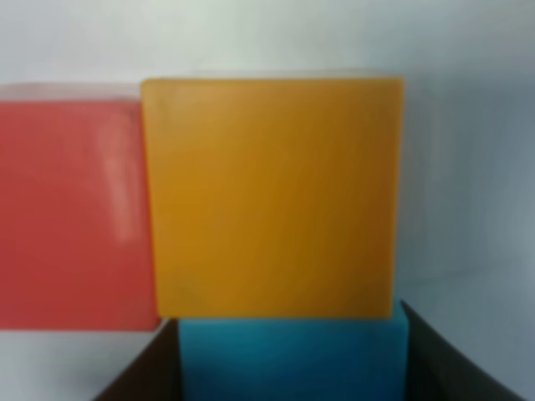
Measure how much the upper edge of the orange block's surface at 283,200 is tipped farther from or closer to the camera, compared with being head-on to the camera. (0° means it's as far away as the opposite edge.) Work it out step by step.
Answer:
Normal (right, down, forward): x=-0.03, y=0.25, z=-0.97
Result: closer by 15°
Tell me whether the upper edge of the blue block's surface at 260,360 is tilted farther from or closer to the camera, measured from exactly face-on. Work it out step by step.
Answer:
Normal (right, down, forward): x=-0.04, y=0.35, z=-0.94
Result: closer
